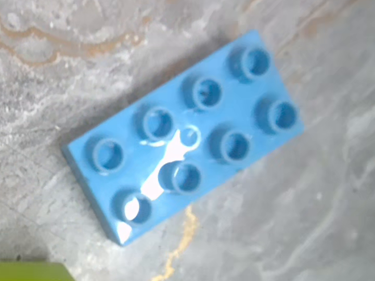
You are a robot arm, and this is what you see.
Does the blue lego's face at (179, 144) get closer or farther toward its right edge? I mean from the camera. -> farther
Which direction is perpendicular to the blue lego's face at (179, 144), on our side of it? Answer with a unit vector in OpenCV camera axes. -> (0.49, -0.09, -0.87)
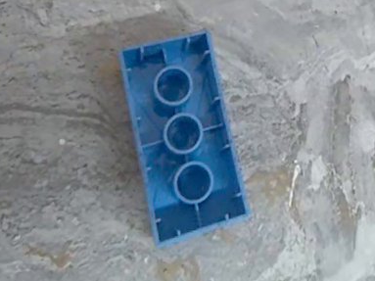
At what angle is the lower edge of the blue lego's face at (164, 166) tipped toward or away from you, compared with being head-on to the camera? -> toward by 2 degrees
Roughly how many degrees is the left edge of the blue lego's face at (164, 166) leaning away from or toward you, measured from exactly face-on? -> away by 4 degrees
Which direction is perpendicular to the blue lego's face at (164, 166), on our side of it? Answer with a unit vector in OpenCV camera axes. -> (-0.04, -0.06, -1.00)
